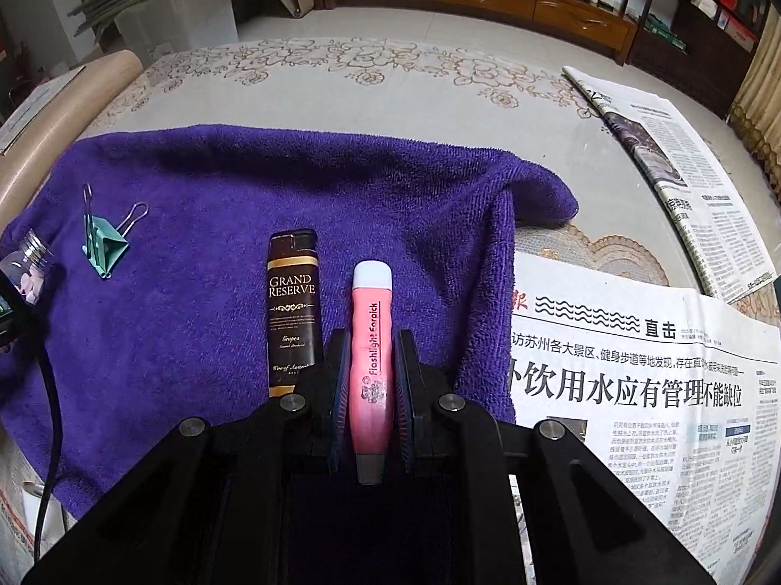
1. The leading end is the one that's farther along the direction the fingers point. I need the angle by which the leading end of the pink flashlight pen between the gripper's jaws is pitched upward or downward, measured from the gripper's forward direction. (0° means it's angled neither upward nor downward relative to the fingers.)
Up by 45°.
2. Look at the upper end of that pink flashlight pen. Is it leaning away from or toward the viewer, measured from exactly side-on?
Away.
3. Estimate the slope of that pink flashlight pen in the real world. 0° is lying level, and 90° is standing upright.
1°.
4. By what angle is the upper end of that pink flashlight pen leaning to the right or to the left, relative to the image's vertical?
Right by 1°.
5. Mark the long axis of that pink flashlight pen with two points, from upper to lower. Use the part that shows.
(372, 260) and (369, 484)
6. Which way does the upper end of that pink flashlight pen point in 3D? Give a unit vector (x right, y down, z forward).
(-0.01, -0.91, 0.41)
